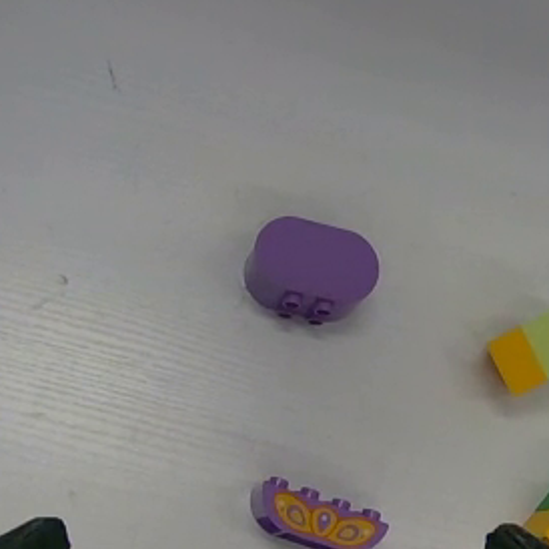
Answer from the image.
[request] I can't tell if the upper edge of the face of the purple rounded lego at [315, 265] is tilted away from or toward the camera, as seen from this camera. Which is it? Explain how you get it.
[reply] Normal (right, down, forward): x=0.19, y=-0.35, z=-0.92
Result: Away
